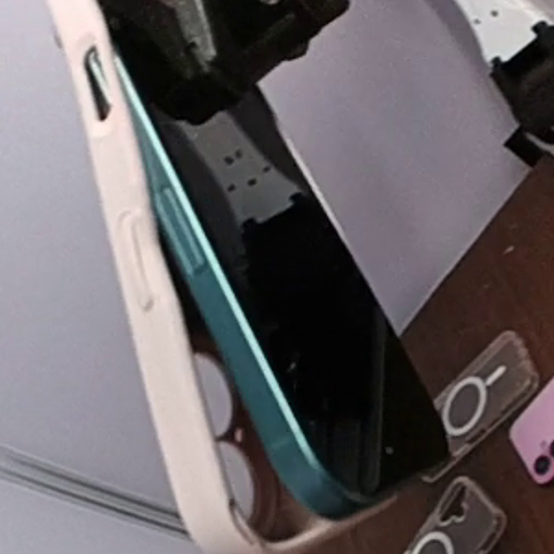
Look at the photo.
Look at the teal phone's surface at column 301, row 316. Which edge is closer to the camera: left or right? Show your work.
Normal (right, down, forward): (0.73, -0.58, -0.36)
Result: Left.
